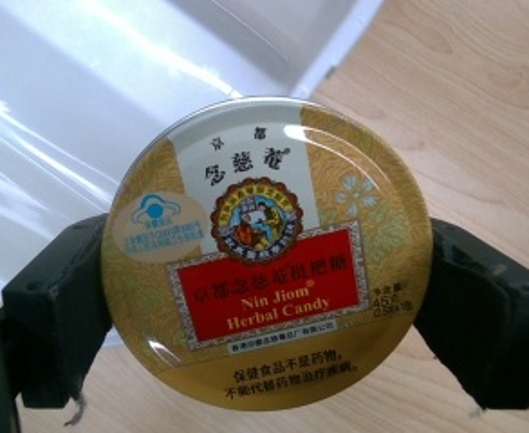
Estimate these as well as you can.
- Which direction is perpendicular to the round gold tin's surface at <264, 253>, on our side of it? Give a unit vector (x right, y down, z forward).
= x=0.14, y=0.25, z=-0.96
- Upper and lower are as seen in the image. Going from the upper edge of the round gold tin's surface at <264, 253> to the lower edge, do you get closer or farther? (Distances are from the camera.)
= Farther
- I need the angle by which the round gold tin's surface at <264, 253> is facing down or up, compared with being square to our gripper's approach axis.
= Up by 4°
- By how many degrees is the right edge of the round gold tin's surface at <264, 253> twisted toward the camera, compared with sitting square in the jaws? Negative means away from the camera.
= -2
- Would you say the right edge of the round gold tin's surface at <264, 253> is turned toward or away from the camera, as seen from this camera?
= Away
